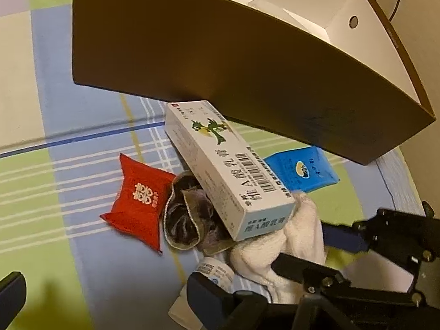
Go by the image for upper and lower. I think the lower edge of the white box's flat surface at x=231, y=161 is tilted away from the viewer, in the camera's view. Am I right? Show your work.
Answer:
Normal (right, down, forward): (0.21, -0.79, -0.58)
Result: No
